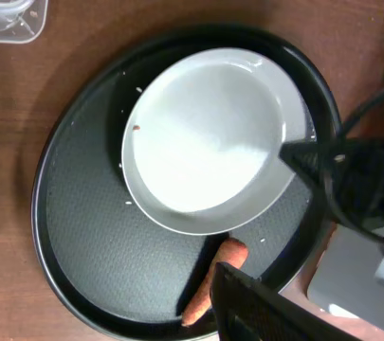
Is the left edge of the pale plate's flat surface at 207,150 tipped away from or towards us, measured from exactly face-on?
towards
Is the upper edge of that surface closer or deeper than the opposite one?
closer
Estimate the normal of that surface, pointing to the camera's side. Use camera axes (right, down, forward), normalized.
[0.51, 0.28, -0.81]
